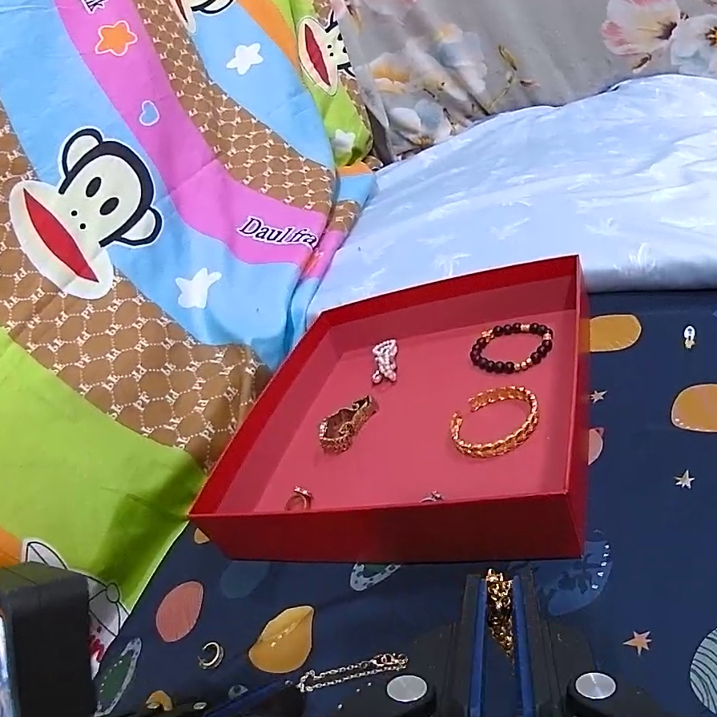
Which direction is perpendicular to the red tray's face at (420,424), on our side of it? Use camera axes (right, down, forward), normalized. [-0.44, -0.78, -0.45]
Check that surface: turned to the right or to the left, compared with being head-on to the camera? left
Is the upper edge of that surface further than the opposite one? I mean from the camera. yes
